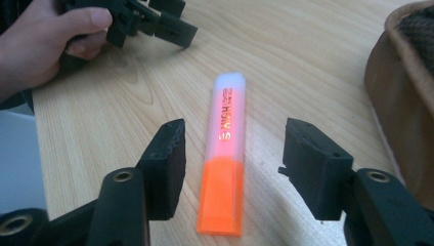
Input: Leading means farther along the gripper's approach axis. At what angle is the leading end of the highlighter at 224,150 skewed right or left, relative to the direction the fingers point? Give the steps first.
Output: Ends: upper 228,72; lower 219,234
Axis, lower to upper (right, down, forward): (0.07, -0.81, 0.58)
Fingers: (-0.01, -0.31, 0.95)
Result: 5 deg right
